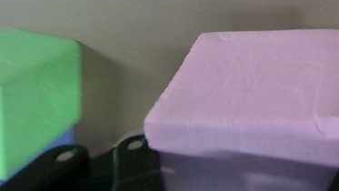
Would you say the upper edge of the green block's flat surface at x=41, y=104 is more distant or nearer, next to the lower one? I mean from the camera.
nearer
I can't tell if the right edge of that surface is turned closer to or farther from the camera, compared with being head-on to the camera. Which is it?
farther from the camera
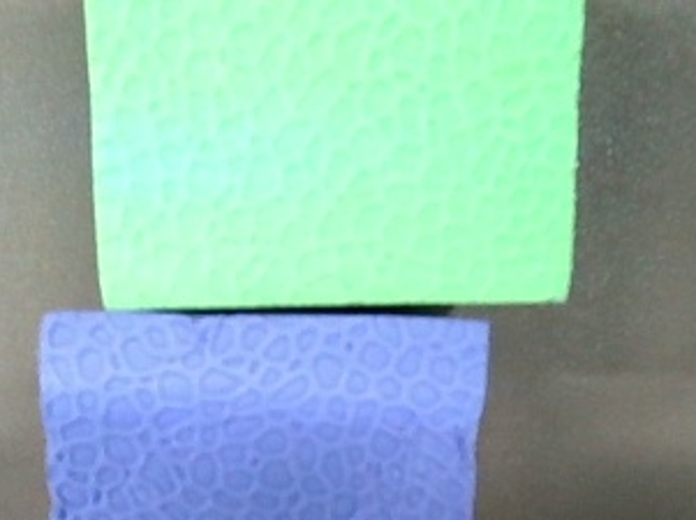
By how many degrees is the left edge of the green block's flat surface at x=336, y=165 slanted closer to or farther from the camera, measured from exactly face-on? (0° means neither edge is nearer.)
closer to the camera by 3°
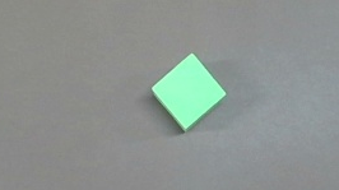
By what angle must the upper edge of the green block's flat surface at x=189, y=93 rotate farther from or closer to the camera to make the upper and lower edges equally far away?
turn it closer to the camera by 4°
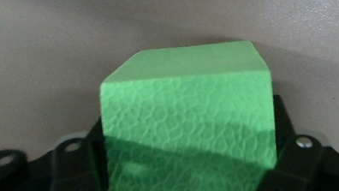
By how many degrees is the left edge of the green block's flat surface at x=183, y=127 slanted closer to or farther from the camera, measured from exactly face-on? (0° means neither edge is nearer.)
farther from the camera by 7°
